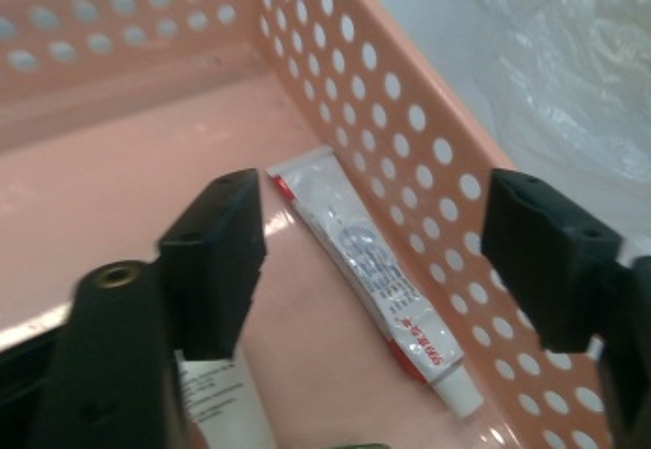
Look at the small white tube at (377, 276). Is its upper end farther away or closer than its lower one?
farther away
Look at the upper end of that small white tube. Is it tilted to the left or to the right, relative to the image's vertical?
left
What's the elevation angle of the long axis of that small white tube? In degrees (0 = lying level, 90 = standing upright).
5 deg
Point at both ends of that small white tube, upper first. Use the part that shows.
(291, 153) and (471, 411)
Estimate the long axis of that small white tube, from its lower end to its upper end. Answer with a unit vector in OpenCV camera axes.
(-0.53, -0.77, 0.35)
